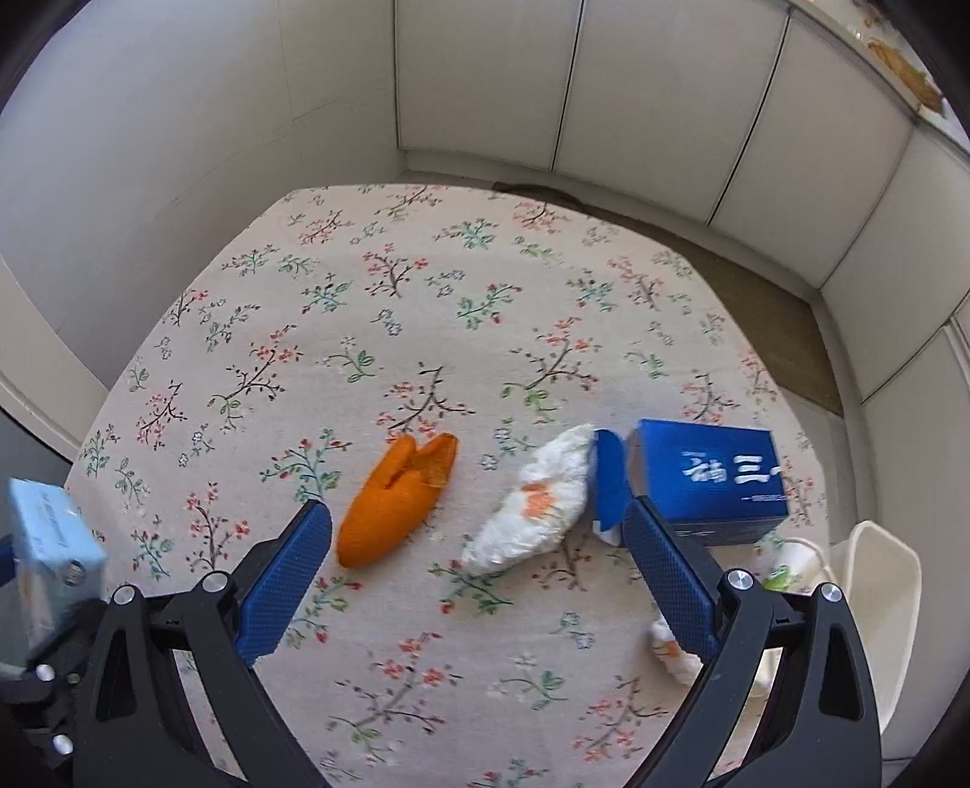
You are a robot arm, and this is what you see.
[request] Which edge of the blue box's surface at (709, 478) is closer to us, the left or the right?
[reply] left
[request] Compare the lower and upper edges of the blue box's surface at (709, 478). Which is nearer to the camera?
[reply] lower
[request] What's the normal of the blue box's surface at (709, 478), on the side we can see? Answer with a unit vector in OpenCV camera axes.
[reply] (0.08, -0.51, -0.86)
